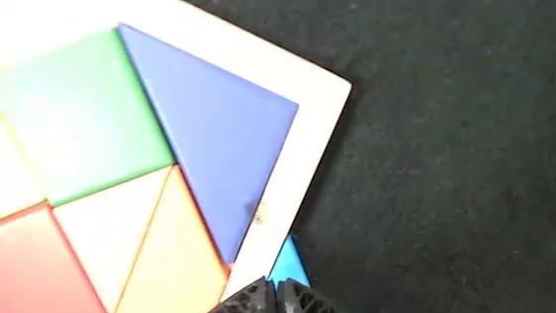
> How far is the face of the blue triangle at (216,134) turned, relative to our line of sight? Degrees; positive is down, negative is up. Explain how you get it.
Normal (right, down, forward): x=-0.03, y=0.07, z=-1.00
Result: 2
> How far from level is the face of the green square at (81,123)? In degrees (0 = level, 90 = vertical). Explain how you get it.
Normal (right, down, forward): x=-0.04, y=0.05, z=-1.00
Up: x=-0.05, y=0.07, z=-1.00
Result: 1°
